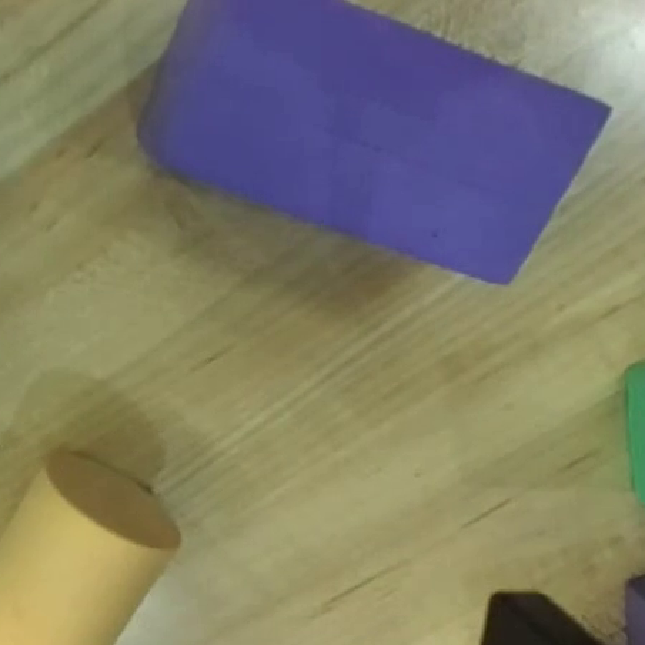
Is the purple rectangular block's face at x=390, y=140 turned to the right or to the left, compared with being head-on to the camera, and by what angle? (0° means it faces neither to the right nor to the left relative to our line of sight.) 18° right.
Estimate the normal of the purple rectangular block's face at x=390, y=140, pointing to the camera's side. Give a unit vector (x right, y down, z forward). (0.25, 0.30, -0.92)
